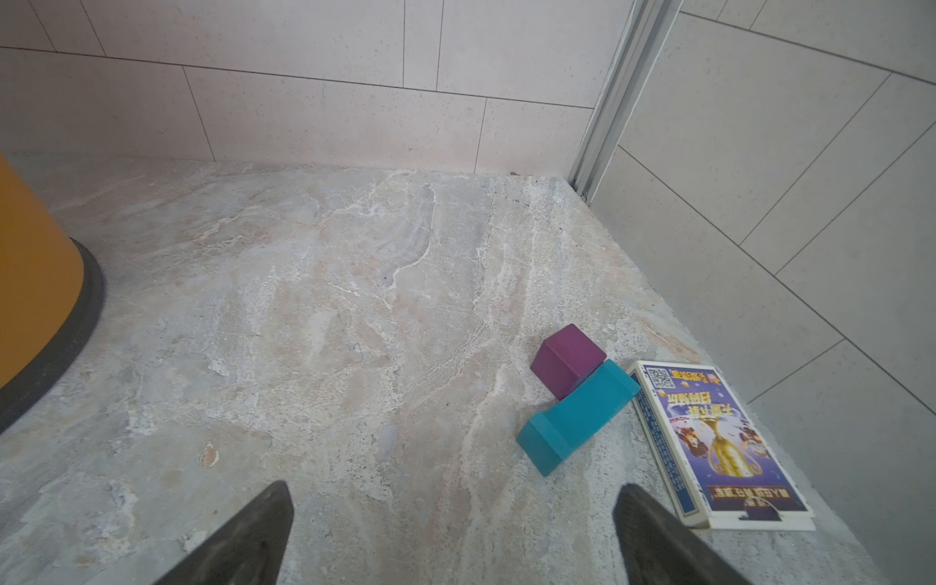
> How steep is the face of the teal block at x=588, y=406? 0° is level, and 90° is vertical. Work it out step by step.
Normal (right, down, forward): (0.08, -0.70, -0.71)
Up: (0.14, -0.74, -0.66)
Result: 5 degrees
